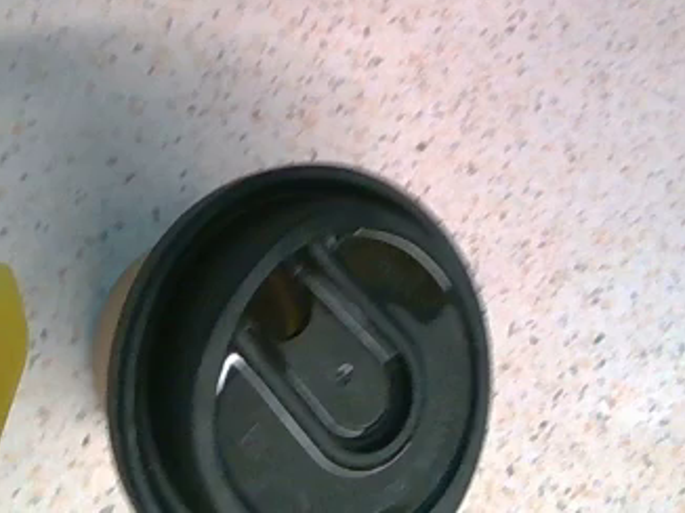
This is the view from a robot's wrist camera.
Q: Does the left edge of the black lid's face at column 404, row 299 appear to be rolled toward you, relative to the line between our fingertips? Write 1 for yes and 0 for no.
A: 1
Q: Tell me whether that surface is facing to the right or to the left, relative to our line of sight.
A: to the right
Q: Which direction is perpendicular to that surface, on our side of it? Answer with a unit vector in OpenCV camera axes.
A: [0.46, -0.01, -0.89]
